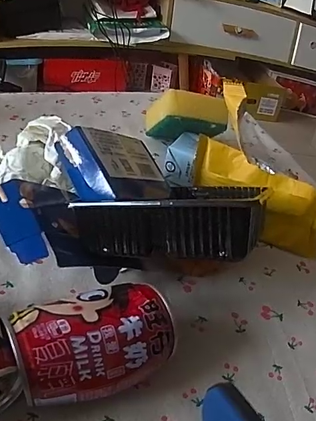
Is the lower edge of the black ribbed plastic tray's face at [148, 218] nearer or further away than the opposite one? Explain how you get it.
Normal (right, down, forward): (-0.28, 0.33, -0.90)
Result: Further away
